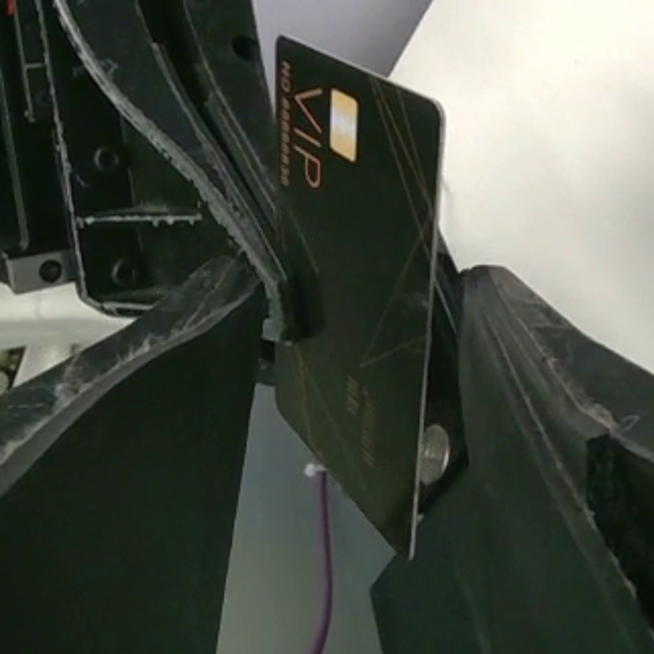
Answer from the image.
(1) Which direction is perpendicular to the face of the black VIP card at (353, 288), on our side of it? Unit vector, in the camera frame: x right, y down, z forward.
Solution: x=-0.85, y=0.23, z=-0.47
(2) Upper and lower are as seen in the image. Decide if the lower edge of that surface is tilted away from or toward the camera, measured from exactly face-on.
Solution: away from the camera
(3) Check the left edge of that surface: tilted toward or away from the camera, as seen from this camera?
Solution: away from the camera
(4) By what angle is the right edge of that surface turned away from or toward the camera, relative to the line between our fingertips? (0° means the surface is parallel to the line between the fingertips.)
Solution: 56° toward the camera
